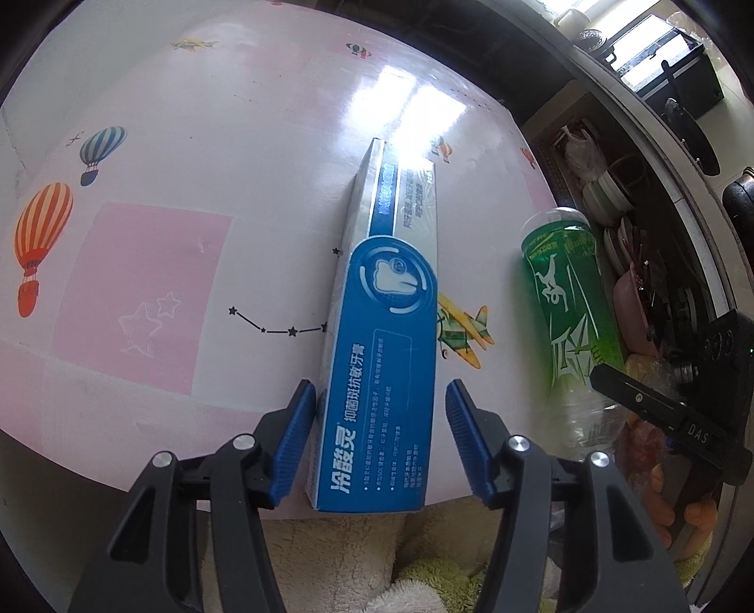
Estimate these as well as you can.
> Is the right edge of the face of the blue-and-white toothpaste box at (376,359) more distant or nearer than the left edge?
more distant
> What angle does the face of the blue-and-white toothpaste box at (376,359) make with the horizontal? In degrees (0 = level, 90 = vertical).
4°
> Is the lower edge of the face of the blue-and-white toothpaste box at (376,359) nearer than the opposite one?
yes
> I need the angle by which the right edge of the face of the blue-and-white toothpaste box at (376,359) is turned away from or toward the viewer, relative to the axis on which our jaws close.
19° away
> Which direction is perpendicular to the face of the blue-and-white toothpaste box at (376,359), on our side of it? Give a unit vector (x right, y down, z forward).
(0.34, -0.34, -0.88)
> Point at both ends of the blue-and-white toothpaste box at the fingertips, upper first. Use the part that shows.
(401,140) and (364,516)
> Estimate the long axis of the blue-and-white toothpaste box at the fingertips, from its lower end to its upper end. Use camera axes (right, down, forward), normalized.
(0.10, -0.91, 0.39)
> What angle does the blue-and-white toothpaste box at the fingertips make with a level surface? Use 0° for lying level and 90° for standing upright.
0°
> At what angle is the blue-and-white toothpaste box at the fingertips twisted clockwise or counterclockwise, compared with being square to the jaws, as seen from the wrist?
7° CW
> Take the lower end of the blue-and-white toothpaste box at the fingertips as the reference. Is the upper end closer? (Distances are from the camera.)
no
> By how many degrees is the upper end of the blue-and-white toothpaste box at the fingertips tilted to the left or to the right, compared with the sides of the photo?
6° right
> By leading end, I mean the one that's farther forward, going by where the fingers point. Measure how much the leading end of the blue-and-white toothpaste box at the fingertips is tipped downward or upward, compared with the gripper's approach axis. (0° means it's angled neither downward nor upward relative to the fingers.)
54° up
